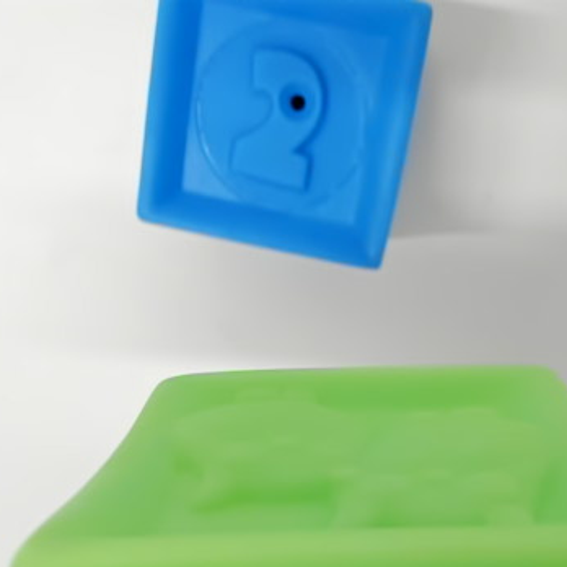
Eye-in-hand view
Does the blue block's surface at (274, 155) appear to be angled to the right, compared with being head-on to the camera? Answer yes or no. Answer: no
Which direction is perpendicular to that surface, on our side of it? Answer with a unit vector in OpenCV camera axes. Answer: [-0.16, 0.14, -0.98]
